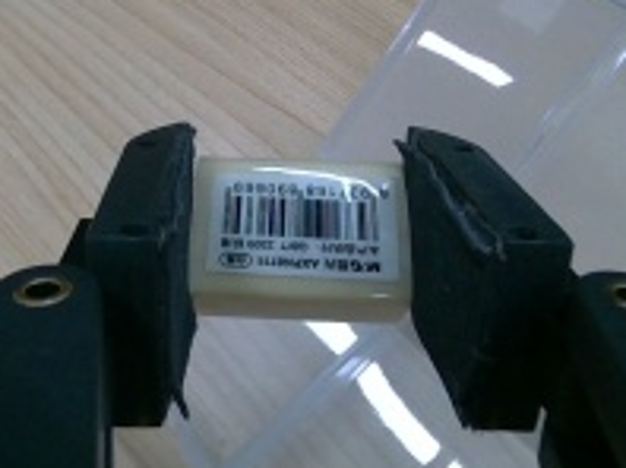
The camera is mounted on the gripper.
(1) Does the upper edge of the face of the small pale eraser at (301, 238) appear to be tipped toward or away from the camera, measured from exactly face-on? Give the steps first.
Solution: Normal (right, down, forward): (0.14, -0.36, -0.92)
Result: Away
